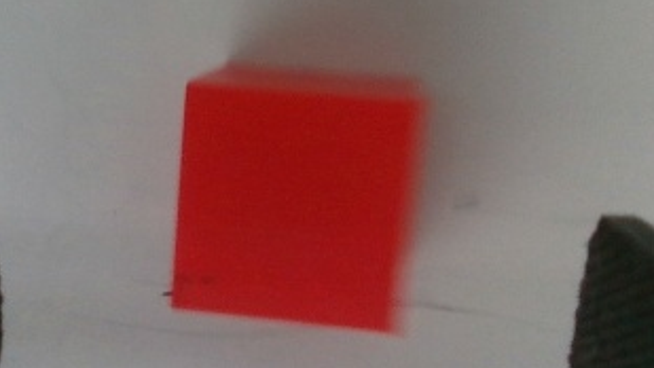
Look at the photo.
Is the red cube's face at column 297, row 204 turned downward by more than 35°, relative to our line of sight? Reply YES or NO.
NO
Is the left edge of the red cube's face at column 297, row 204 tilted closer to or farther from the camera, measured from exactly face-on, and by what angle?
Farther from the camera by 5°.
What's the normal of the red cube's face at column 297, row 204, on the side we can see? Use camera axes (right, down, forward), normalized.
[-0.06, 0.23, -0.97]
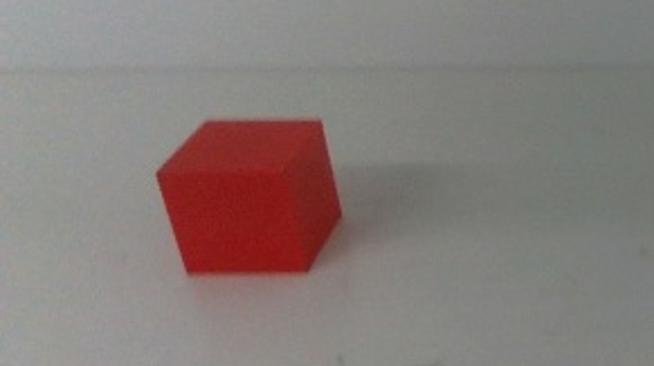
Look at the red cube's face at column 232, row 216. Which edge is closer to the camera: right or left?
The right edge.
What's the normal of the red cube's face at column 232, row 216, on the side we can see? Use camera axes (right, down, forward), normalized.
[-0.22, 0.45, -0.86]
